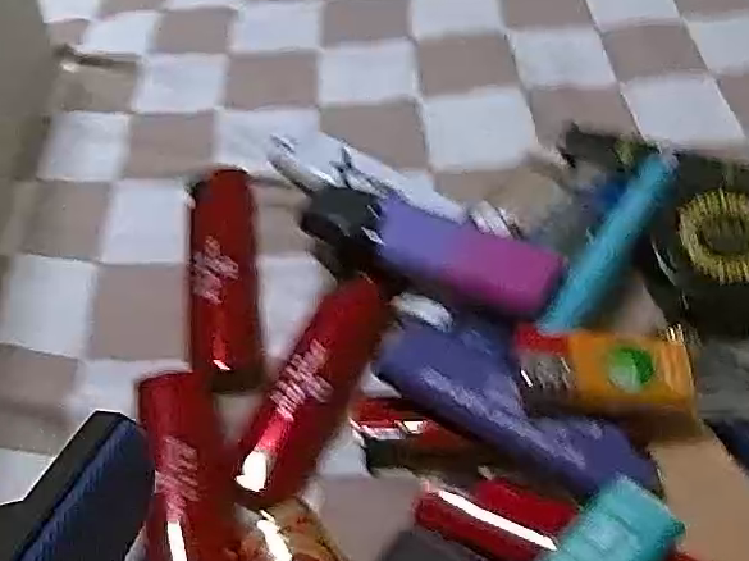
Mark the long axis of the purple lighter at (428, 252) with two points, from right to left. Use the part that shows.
(552, 298) and (305, 205)
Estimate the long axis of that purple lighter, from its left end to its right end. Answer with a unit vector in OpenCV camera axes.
[0.85, 0.34, -0.41]
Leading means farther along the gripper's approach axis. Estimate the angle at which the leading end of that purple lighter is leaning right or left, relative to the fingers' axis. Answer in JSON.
{"direction": "left", "degrees": 67}
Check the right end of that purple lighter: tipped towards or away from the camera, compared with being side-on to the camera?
Towards
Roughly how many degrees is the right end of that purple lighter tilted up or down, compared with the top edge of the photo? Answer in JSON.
{"direction": "down", "degrees": 21}
